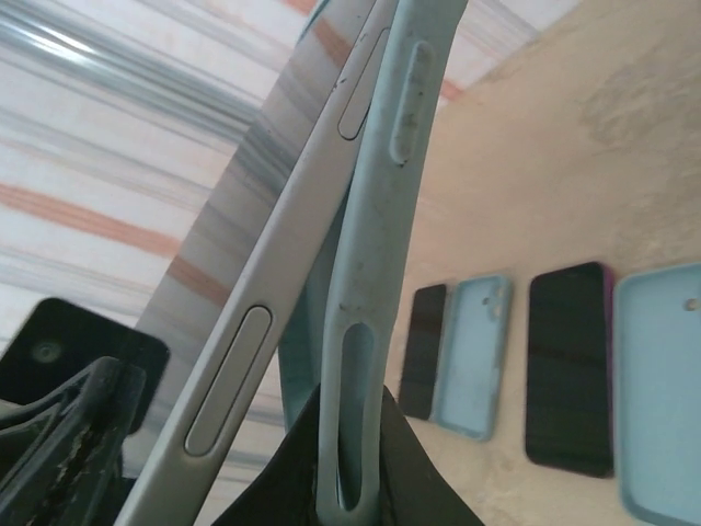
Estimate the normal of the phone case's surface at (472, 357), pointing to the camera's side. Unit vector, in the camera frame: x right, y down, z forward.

[-0.87, -0.30, -0.38]

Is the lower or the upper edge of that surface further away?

upper

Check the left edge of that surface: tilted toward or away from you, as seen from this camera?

away

